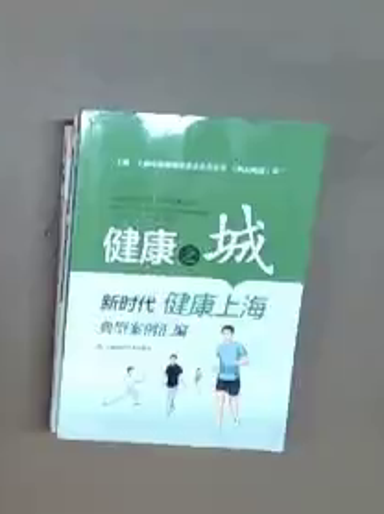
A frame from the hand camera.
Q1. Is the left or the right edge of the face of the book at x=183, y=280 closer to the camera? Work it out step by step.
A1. Normal (right, down, forward): (0.28, 0.09, -0.96)
Result: The left edge

